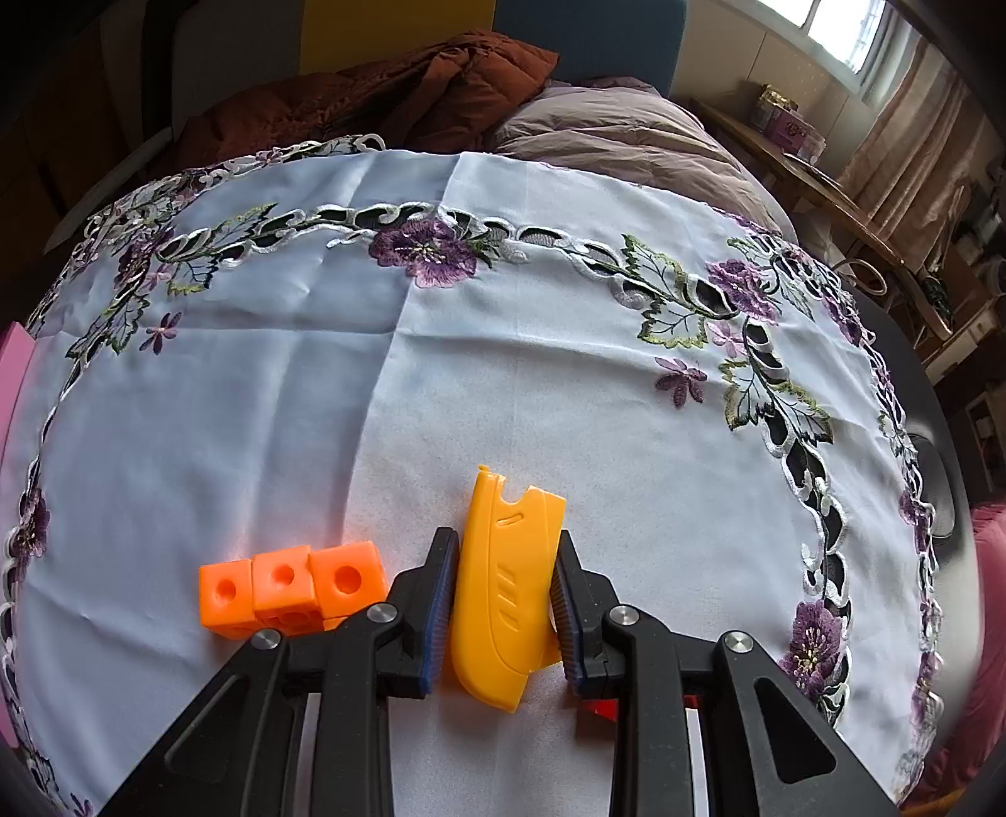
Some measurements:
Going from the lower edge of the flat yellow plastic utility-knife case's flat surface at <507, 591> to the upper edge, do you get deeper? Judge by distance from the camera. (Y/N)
Y
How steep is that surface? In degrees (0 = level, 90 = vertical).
7 degrees.
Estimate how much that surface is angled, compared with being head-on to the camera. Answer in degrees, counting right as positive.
10
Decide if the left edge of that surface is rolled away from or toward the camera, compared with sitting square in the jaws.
Toward the camera.
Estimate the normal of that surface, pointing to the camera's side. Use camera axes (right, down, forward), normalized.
x=0.17, y=-0.59, z=-0.79
